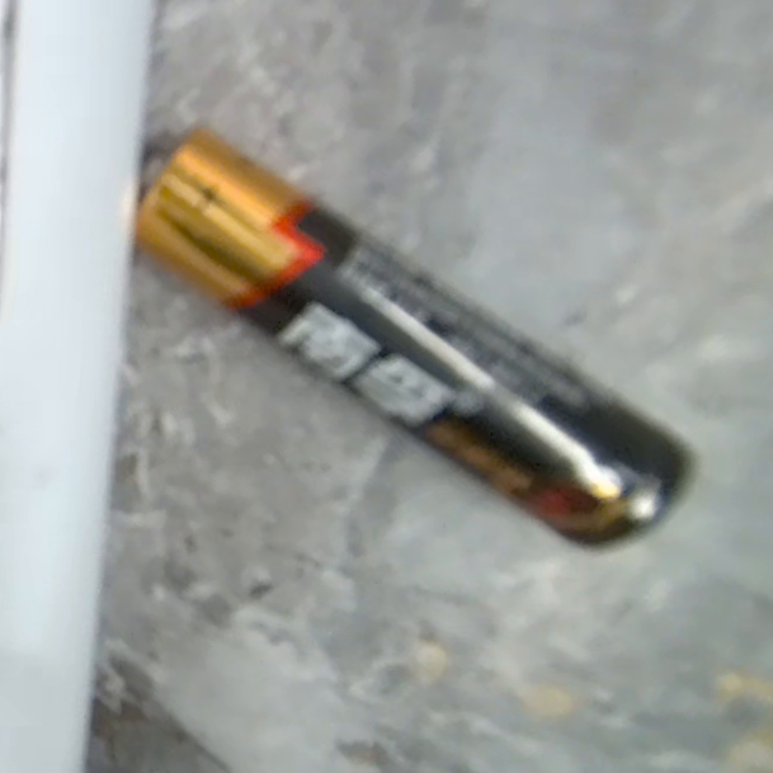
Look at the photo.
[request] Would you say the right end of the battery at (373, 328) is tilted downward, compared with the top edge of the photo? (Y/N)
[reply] Y
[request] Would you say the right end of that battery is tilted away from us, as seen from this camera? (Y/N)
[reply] Y
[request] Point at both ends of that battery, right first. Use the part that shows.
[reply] (659, 518) and (150, 179)
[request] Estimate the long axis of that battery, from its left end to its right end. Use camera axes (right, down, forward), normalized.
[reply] [0.76, 0.58, 0.29]
